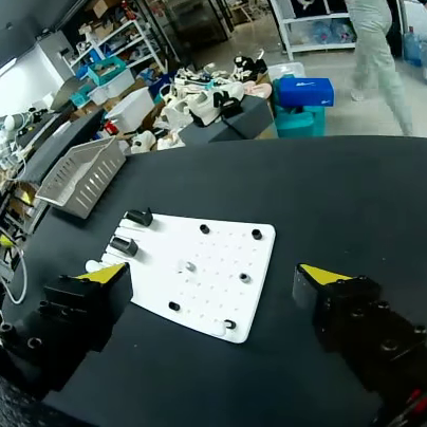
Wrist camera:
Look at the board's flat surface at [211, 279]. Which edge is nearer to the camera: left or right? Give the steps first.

Normal (right, down, forward): (-0.39, -0.53, -0.75)
Result: right

